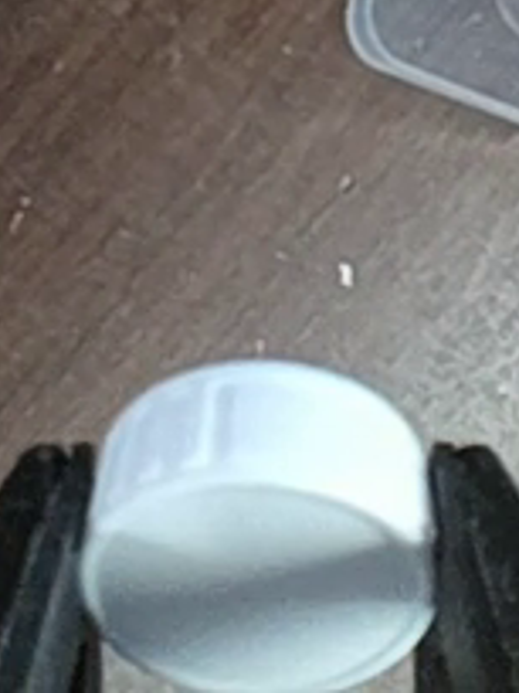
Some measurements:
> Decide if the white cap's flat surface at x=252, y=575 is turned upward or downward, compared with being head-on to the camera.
down
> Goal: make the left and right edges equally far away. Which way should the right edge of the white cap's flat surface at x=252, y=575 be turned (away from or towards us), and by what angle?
turn it 2° away from us
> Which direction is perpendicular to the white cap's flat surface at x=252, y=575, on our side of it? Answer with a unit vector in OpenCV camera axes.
x=-0.01, y=0.59, z=-0.81
